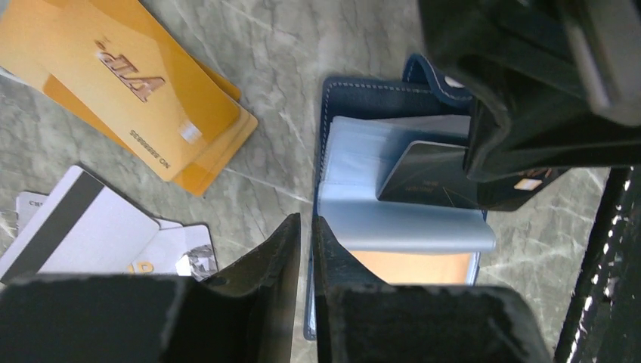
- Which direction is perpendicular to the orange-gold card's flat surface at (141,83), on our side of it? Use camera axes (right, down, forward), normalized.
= [0.06, 0.25, -0.97]
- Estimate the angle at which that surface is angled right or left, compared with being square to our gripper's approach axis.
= Right by 4 degrees.
